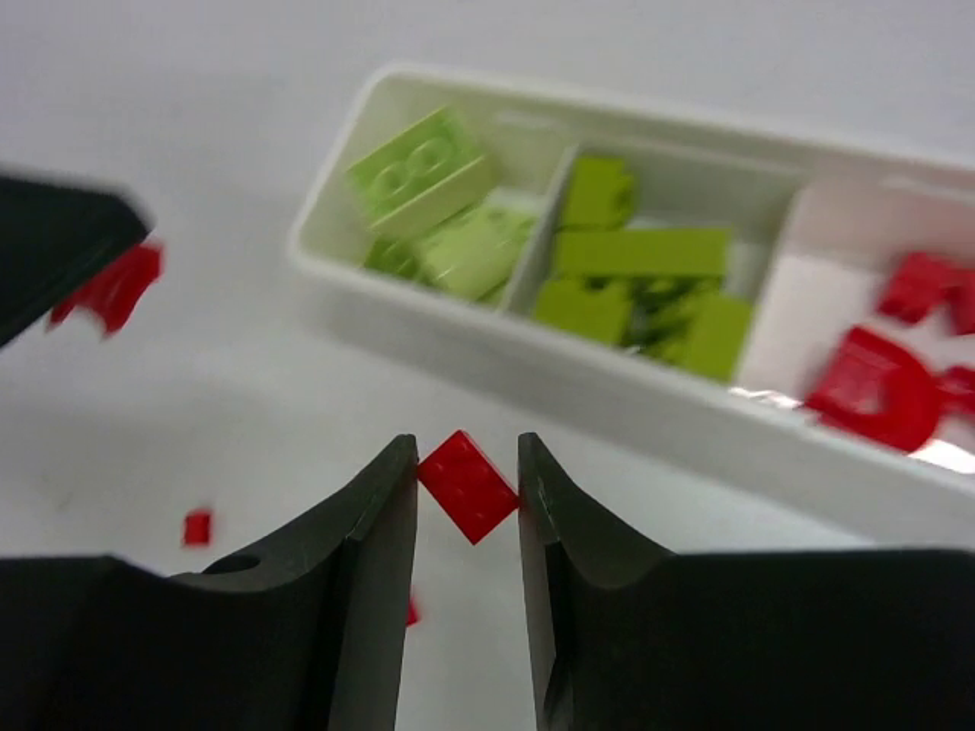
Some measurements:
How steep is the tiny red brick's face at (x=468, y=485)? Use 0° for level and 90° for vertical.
7°.
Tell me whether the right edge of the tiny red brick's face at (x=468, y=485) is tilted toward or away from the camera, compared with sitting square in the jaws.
Toward the camera.
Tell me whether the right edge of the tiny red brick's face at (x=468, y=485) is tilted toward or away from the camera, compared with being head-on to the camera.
Toward the camera.
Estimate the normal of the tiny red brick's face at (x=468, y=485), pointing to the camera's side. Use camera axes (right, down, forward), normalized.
x=-0.18, y=-0.24, z=-0.96
